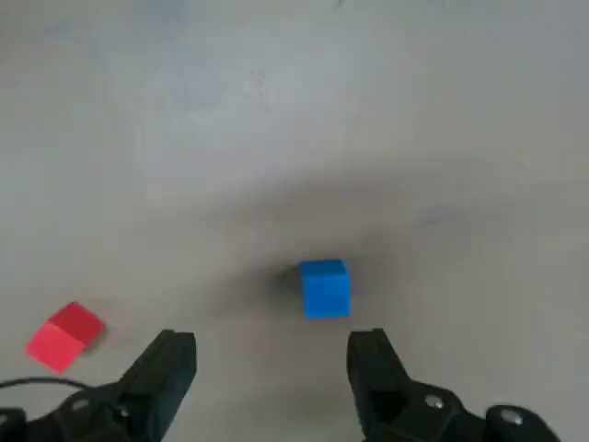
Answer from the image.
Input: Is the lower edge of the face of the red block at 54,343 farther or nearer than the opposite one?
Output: Farther
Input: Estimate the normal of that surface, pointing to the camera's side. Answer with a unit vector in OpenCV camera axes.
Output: [0.05, 0.20, -0.98]
